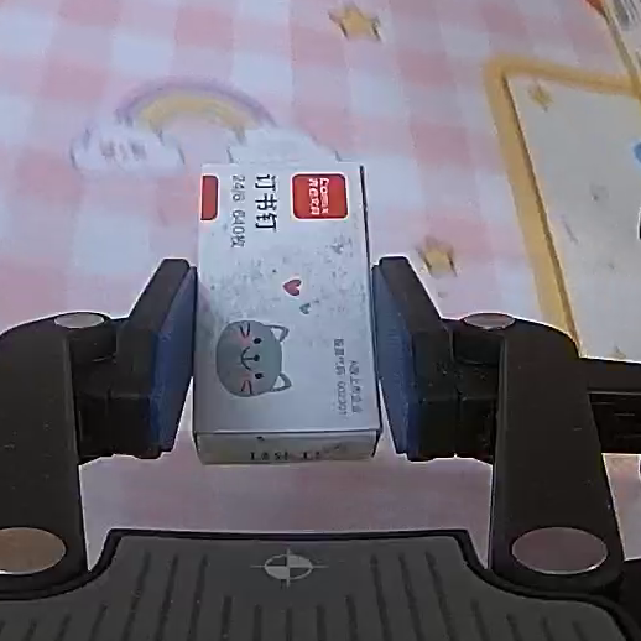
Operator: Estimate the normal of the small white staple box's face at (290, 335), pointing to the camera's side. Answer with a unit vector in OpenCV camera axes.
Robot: [0.06, -0.51, -0.86]
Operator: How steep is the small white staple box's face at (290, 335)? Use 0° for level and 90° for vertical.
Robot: 13 degrees.
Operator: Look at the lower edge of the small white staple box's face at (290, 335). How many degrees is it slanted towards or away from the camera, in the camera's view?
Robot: Towards by 30 degrees.
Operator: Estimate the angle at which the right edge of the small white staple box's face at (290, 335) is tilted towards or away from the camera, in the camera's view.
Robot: Away by 2 degrees.
